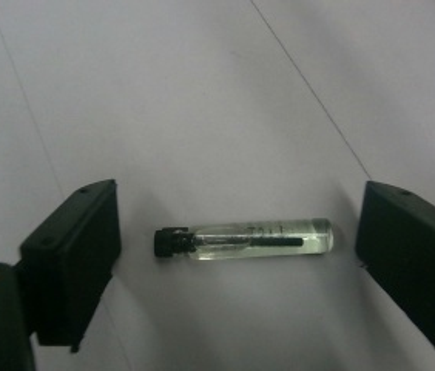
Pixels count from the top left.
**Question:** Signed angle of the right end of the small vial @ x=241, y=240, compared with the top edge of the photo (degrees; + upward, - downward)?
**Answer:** 2

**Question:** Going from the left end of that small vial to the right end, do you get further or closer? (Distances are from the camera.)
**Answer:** Further.

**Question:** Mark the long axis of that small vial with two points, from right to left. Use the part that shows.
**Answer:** x=332, y=236 and x=154, y=244

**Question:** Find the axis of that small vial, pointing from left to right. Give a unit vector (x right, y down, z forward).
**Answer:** (0.99, -0.03, 0.10)

